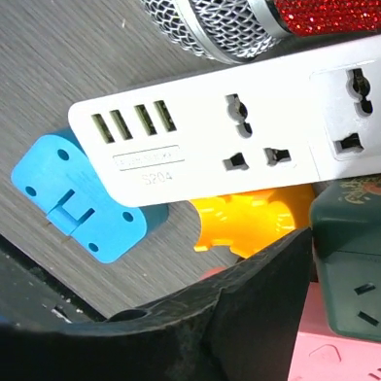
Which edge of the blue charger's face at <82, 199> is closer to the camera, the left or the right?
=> The right edge
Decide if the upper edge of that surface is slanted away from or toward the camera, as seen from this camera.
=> Toward
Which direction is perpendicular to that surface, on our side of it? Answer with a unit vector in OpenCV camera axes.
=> [-0.56, 0.44, -0.70]
